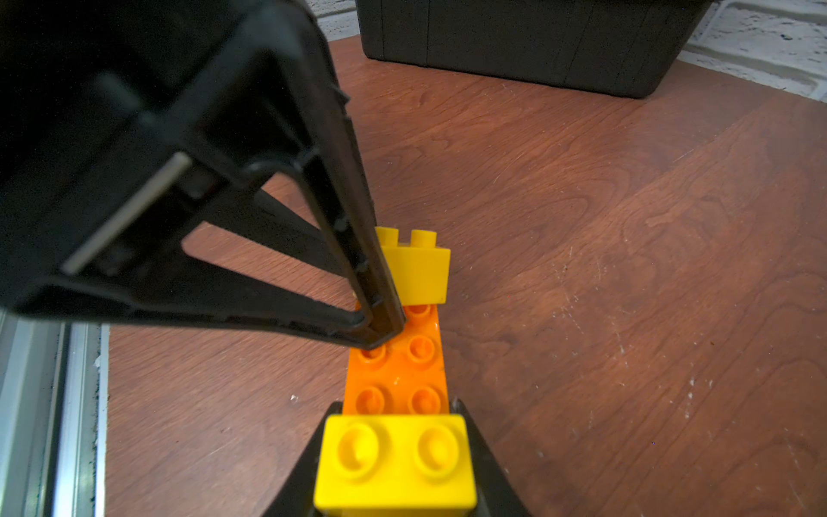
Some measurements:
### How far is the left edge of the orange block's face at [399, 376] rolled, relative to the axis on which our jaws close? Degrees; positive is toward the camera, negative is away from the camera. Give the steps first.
Normal (right, down, forward): [0.04, -0.69, -0.72]
Line between the fingertips: [1.00, 0.01, 0.04]
Result: 0

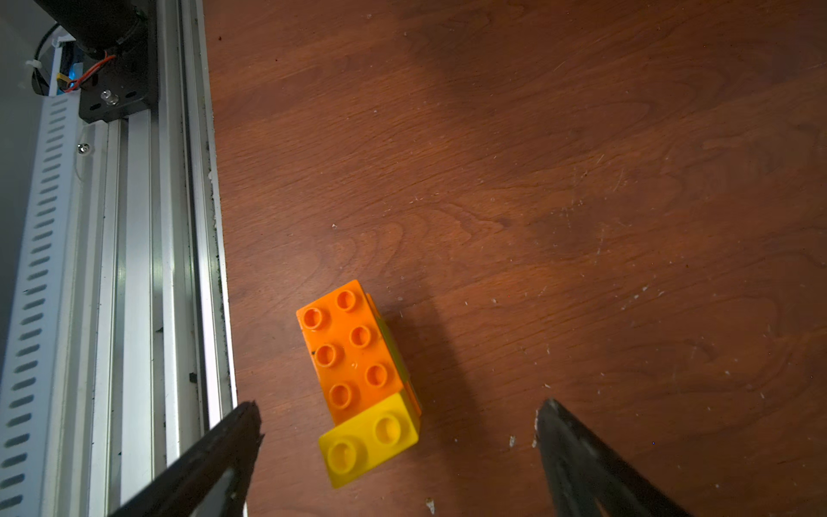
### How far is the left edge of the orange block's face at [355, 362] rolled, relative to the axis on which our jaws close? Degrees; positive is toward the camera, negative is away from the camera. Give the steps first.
Normal (right, down, forward): [-0.07, -0.33, -0.94]
Line between the fingertips: [1.00, 0.01, 0.04]
Result: -6

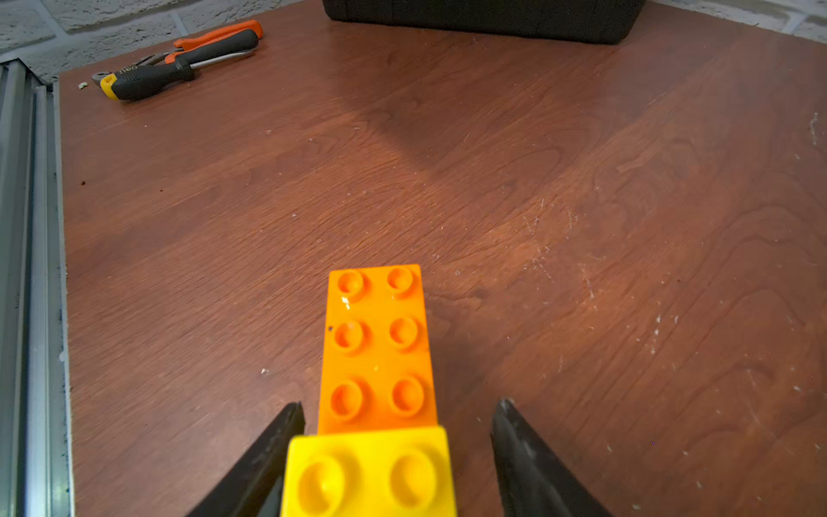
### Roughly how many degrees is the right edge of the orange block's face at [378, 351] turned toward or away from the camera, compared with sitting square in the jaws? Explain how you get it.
Normal (right, down, forward): [-0.03, -0.54, -0.84]
Line between the fingertips: [1.00, 0.01, 0.04]
Result: toward the camera by 4 degrees

